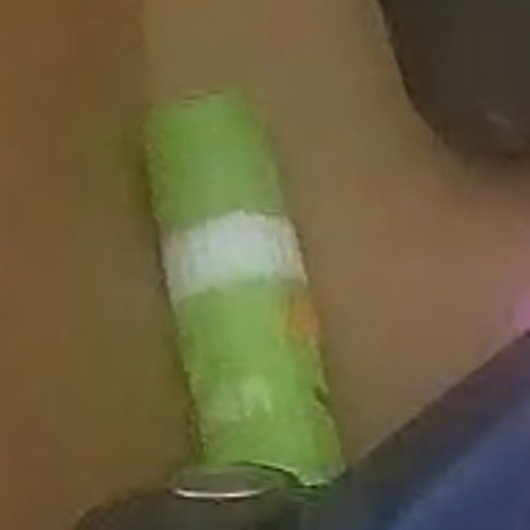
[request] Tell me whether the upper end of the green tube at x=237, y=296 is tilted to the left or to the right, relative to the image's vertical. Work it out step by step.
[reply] Ends: upper x=193, y=95; lower x=288, y=496
Result: to the left
